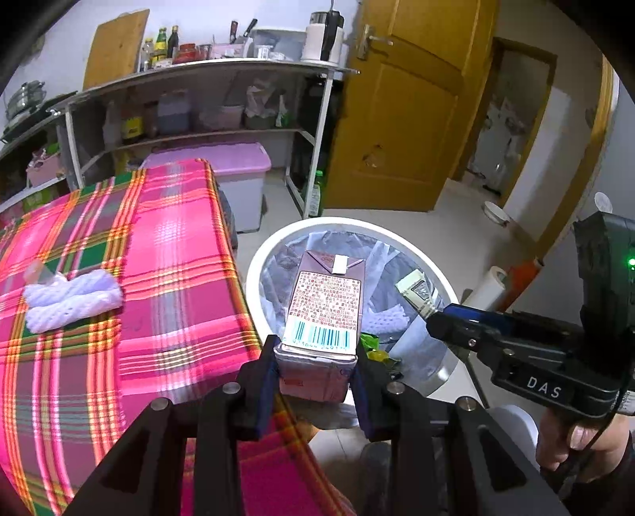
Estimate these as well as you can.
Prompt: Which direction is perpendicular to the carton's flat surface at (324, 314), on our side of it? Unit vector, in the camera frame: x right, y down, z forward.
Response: [0.11, -0.77, -0.63]

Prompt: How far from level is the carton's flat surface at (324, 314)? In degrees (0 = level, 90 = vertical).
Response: 4 degrees

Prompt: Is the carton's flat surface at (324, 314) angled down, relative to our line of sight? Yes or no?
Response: no

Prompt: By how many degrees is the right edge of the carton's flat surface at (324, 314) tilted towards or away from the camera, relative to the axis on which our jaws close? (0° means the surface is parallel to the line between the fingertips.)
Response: 5 degrees away from the camera

